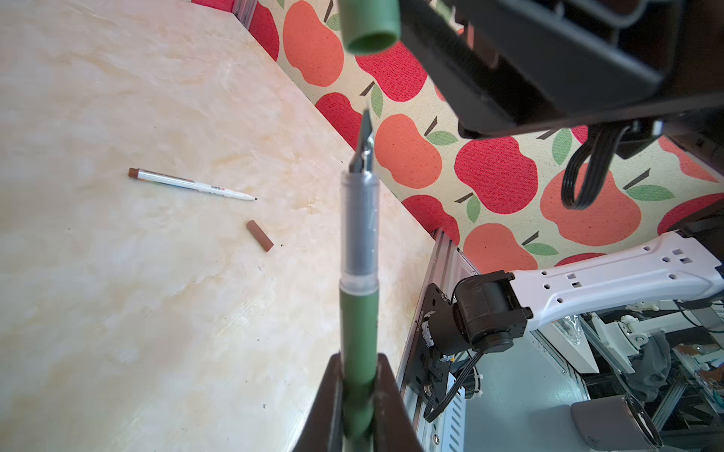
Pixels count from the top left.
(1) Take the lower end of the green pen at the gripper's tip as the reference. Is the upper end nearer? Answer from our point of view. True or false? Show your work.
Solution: Ends: upper (362,110); lower (358,450)
Axis, lower to upper (right, down, forward): (0.01, -0.97, -0.26)
Result: true
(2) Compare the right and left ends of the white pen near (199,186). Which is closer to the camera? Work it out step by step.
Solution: Ends: right (256,199); left (128,171)
Axis, left to right (right, down, forward): (0.74, 0.14, 0.66)
Result: the left end
